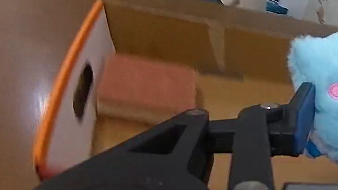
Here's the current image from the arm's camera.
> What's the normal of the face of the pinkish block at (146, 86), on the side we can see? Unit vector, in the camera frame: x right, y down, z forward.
x=0.12, y=-0.72, z=-0.68
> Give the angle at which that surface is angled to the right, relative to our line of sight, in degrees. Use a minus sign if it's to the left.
7
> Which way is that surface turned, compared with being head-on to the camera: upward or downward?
up
